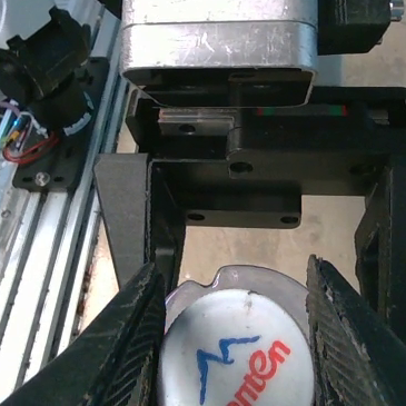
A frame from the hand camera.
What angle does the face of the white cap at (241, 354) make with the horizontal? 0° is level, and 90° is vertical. 8 deg
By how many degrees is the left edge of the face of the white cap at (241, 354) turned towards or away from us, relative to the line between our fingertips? away by 3 deg
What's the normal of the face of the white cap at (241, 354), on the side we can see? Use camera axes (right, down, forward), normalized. [-0.14, -0.34, -0.93]
